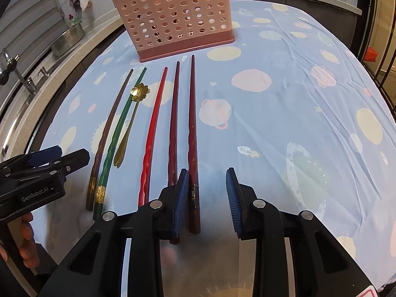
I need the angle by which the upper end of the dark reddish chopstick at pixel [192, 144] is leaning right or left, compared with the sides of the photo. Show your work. Ends: upper [193, 55]; lower [195, 233]
Result: left by 1 degree
